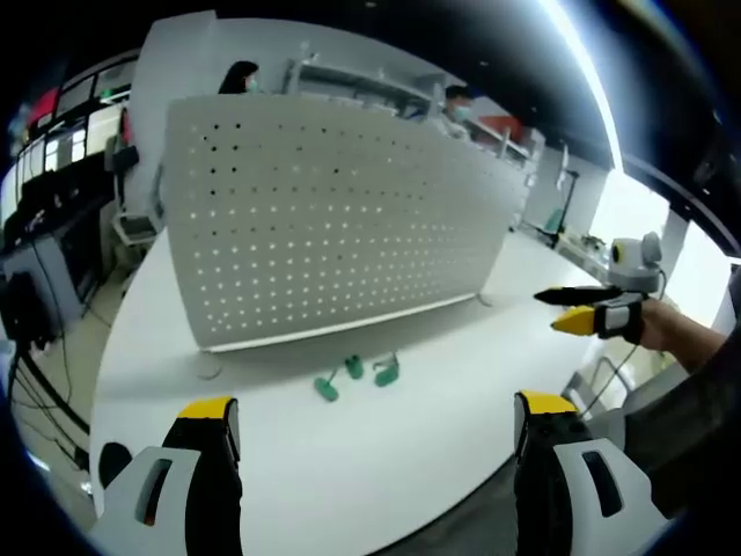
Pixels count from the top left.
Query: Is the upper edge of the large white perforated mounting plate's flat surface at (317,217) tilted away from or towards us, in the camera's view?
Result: Towards.
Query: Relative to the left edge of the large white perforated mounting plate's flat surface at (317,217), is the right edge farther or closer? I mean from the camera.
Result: Farther.
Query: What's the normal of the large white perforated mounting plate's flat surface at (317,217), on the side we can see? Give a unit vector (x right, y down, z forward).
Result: [0.48, 0.52, -0.71]
